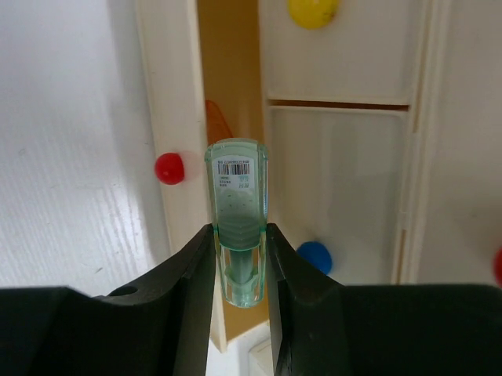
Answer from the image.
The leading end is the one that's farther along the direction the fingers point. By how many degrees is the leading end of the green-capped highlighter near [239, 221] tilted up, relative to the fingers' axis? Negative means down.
62

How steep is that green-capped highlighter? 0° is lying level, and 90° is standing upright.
3 degrees

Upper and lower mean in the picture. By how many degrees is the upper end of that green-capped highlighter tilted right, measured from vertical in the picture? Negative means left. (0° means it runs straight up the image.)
-3

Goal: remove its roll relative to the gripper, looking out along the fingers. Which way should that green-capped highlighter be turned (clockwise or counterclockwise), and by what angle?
turn it clockwise by 1 degree

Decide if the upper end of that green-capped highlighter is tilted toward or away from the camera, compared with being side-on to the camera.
toward

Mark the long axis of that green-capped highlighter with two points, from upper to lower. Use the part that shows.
[234, 138] and [244, 307]

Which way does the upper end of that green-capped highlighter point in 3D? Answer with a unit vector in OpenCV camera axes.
[-0.04, -0.93, -0.37]

